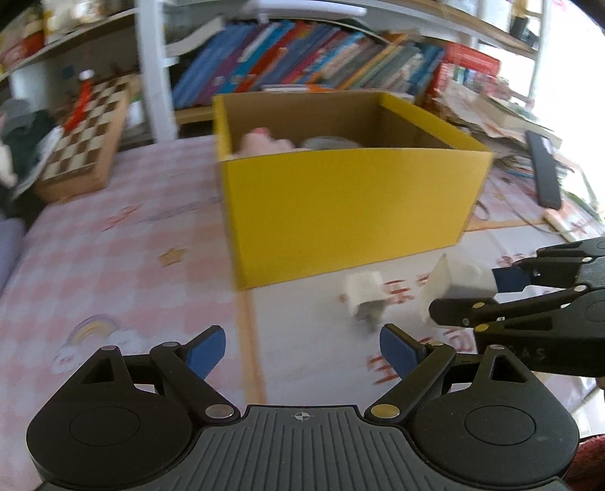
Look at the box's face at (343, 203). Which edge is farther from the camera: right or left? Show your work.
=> Normal (right, down, forward): x=0.28, y=0.67, z=-0.69
Result: right
